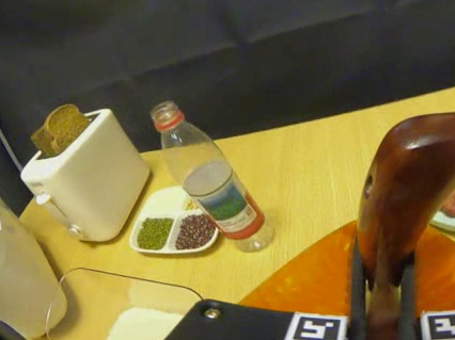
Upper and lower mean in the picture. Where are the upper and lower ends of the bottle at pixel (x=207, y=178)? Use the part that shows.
(x=159, y=104) and (x=264, y=247)
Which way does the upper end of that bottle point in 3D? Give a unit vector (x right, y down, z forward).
[-0.47, -0.77, -0.43]
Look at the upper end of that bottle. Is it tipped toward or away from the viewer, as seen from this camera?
toward
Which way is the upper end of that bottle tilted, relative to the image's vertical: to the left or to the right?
left
